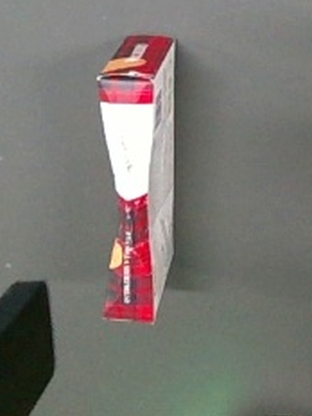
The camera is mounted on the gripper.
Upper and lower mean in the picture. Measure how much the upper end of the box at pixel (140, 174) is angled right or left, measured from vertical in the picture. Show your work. Ends: upper (137, 34); lower (145, 322)
Result: 2° left
